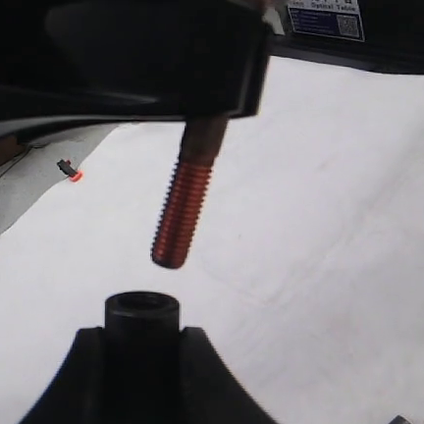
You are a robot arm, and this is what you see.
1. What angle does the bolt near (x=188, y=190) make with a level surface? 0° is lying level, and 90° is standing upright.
41 degrees
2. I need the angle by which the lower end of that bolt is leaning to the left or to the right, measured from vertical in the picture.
16 degrees left
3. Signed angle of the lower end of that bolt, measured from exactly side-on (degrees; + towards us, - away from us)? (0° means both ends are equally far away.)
-12
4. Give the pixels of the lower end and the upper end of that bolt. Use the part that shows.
(x=166, y=268) and (x=210, y=111)
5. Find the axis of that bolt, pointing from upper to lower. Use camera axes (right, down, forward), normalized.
x=-0.27, y=0.93, z=0.23
